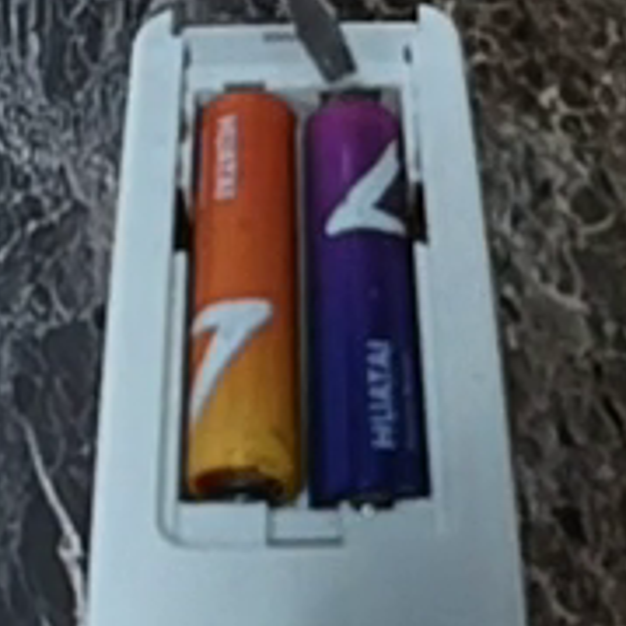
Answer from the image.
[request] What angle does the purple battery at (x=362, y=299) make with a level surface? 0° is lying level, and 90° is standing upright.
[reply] 26°
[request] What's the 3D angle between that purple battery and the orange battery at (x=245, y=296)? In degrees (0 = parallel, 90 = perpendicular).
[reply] 1°
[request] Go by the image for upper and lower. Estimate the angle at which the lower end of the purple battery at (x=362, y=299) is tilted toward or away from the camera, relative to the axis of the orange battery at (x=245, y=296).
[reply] 1° away from the camera
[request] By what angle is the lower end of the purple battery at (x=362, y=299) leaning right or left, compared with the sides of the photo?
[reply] 3° right
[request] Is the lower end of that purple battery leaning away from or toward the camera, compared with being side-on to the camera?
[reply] Toward the camera
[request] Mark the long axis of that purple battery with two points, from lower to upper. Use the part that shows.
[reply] (x=373, y=502) and (x=349, y=96)
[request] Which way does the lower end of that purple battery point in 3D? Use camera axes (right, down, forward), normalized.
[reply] [0.03, 0.86, -0.51]
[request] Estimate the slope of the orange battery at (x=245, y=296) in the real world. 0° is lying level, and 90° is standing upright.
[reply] 27°
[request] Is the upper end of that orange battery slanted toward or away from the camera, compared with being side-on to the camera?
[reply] Away from the camera
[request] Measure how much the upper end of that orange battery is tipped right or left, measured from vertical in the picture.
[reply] 1° right
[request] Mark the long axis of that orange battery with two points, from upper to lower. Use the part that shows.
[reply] (x=250, y=92) and (x=240, y=501)
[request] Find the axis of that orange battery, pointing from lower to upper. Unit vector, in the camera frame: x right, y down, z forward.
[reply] [-0.01, -0.85, 0.52]
